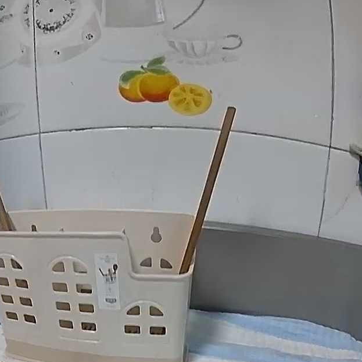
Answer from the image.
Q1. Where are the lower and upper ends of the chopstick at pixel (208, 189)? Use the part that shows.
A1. (182, 274) and (231, 106)

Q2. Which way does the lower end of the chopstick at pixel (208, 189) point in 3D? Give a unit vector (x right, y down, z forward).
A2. [-0.27, 0.96, 0.01]

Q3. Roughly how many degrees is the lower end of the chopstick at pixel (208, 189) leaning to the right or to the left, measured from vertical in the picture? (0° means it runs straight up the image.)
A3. Left by 16°

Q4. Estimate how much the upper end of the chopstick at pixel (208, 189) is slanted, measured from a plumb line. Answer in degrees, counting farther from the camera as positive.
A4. 11

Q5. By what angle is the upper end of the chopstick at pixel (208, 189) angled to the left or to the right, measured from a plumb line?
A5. Right by 13°

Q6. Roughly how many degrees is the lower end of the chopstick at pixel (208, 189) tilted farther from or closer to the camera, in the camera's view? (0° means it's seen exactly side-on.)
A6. Farther by 1°

